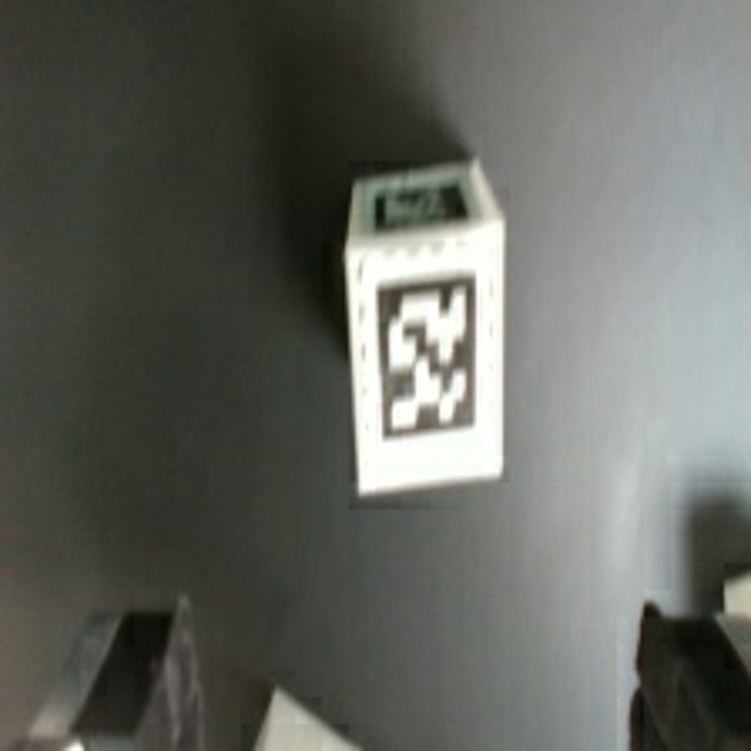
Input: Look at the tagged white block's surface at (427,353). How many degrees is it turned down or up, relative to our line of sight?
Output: 22° down.
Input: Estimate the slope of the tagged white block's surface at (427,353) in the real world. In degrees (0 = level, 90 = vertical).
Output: 0°.
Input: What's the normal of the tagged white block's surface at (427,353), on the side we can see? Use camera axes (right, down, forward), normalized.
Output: (0.00, 0.40, -0.92)
